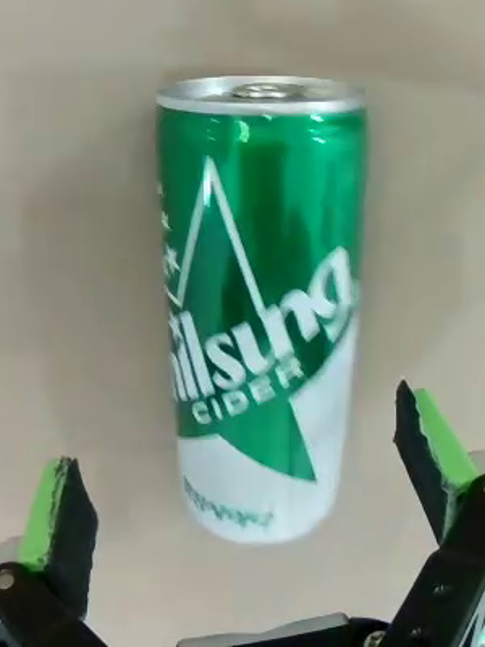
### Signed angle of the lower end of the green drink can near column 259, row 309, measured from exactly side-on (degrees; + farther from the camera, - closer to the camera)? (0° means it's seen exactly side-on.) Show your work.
Ends: lower column 258, row 542; upper column 254, row 75
Axis, upper to lower (right, down, forward): x=0.02, y=0.87, z=0.49
Result: 33

